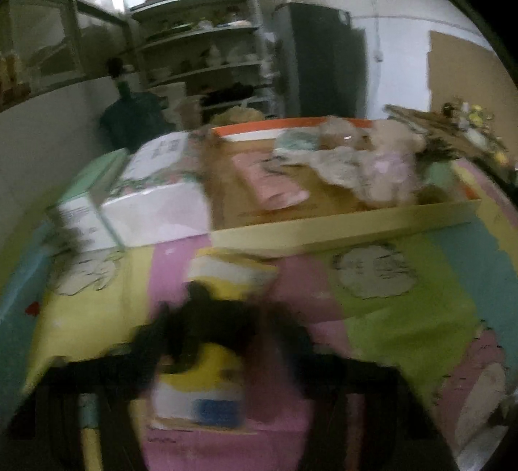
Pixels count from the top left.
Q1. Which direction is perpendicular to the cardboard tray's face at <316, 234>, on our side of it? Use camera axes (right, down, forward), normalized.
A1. (0.16, 0.71, -0.69)

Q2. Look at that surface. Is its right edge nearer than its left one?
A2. No

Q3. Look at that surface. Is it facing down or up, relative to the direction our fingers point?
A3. Down

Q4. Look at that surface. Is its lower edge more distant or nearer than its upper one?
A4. More distant

